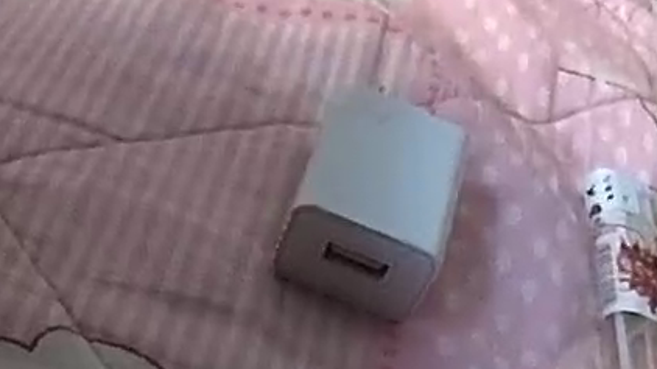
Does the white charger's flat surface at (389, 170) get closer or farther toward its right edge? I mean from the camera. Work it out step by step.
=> Normal (right, down, forward): x=0.28, y=-0.70, z=-0.66
Result: Farther.
